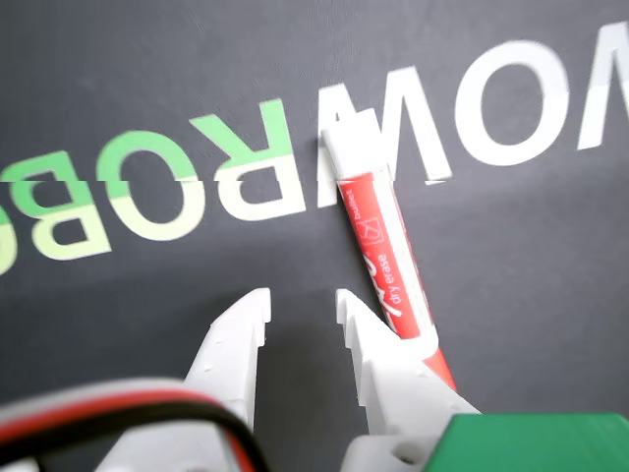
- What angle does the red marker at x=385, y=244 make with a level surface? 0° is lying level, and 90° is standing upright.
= 1 degree
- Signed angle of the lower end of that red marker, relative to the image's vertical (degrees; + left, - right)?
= -19
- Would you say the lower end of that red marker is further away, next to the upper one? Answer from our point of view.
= Yes
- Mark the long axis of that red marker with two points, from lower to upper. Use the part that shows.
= x=437, y=391 and x=342, y=119
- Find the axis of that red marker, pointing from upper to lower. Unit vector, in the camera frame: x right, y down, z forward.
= (0.36, 0.92, 0.17)
